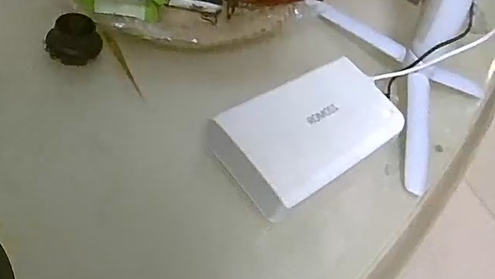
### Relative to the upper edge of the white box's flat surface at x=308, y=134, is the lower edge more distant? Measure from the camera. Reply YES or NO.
NO

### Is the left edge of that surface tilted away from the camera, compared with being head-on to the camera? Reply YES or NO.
NO

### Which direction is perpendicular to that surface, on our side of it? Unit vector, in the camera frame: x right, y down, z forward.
(0.34, -0.64, -0.69)

